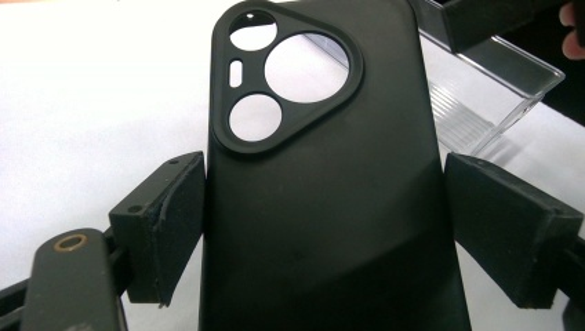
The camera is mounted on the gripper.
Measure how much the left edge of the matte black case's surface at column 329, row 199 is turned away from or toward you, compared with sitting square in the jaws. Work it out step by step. Normal (right, down, forward): (-0.06, -0.25, -0.97)
Line between the fingertips: (1.00, 0.00, 0.00)
Result: away by 3 deg
